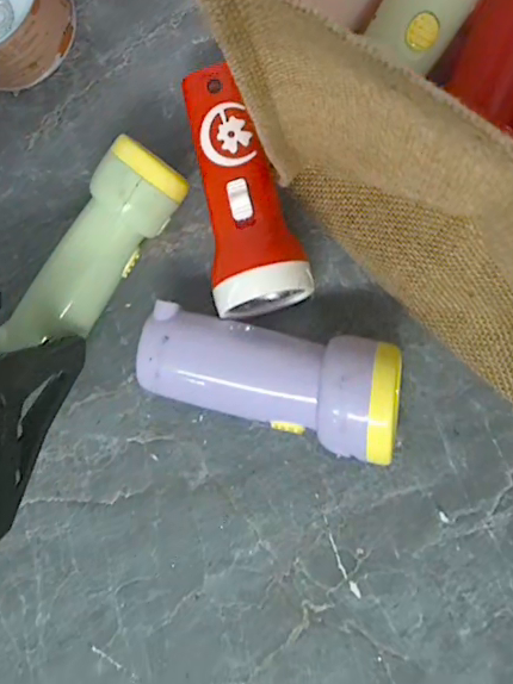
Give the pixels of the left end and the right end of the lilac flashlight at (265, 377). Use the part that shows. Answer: (139, 344) and (396, 411)
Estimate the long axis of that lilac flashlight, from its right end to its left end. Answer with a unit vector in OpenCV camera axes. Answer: x=-0.95, y=-0.19, z=0.24
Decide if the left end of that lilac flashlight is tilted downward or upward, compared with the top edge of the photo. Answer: Upward.
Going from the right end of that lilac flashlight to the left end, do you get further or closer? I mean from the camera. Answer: Further.
